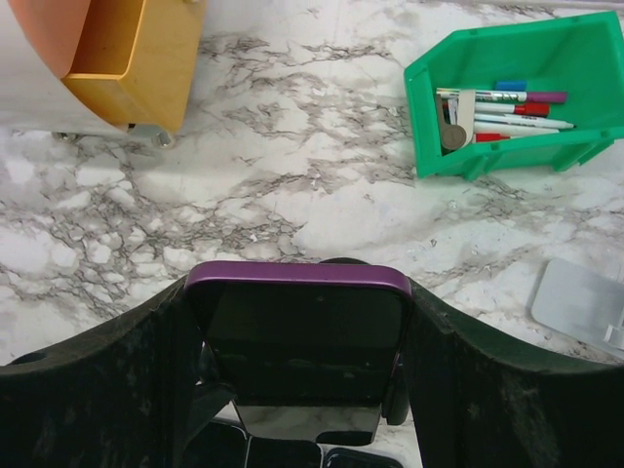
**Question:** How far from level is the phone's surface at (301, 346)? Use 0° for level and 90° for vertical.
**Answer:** 56°.

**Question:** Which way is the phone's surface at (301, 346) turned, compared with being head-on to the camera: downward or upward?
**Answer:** Downward.

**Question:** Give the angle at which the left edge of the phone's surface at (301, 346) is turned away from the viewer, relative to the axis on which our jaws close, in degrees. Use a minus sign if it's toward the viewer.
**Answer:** 3

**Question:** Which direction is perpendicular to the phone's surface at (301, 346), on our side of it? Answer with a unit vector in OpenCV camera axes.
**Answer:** x=-0.05, y=0.70, z=-0.71

